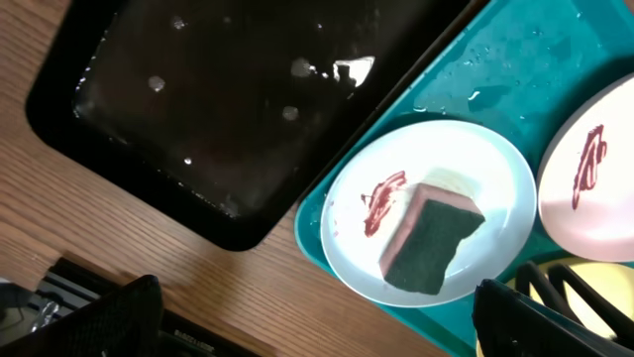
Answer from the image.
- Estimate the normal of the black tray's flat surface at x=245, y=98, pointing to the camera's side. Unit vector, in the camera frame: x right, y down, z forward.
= (0.04, 0.40, -0.91)
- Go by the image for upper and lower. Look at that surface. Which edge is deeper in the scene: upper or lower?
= The lower edge
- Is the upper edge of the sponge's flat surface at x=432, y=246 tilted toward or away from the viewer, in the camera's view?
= Toward the viewer
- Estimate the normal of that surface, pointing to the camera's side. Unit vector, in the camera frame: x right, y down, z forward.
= (0.01, 0.39, -0.92)
